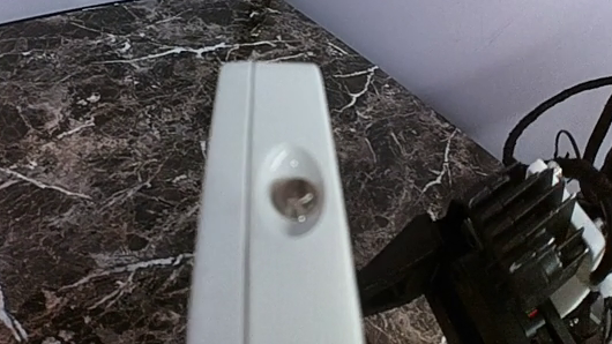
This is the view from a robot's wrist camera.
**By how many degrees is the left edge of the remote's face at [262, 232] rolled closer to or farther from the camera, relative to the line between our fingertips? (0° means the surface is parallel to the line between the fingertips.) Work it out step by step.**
Normal (right, down, forward): [0.07, -0.46, -0.89]
Line between the fingertips: [1.00, -0.03, 0.08]
Result: 0°

